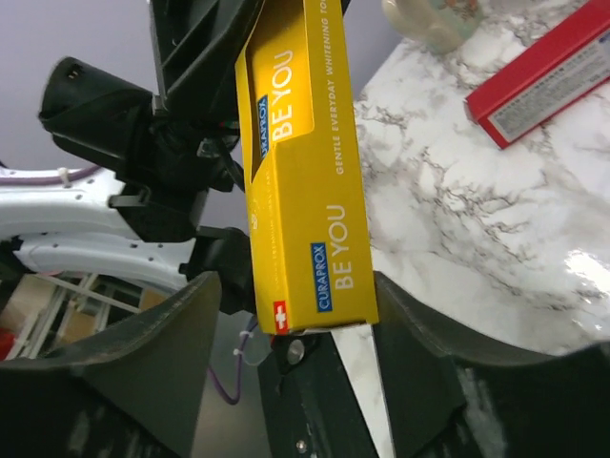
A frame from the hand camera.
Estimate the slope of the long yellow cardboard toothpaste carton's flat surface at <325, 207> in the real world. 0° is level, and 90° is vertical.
65 degrees
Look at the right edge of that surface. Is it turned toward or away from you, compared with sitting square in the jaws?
Away
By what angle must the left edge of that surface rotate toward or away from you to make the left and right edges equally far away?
Turn it away from me by 15 degrees
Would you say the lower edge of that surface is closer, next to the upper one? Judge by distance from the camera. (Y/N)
Y
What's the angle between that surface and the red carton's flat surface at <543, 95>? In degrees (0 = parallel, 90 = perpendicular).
58 degrees
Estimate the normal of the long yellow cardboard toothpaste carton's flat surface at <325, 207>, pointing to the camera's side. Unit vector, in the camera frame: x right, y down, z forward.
(0.20, -0.20, -0.96)
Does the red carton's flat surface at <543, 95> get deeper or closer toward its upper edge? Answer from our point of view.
Closer
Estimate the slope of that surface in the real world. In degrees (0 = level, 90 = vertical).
87 degrees
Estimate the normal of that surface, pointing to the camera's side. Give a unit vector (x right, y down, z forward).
(-0.04, 0.71, -0.70)
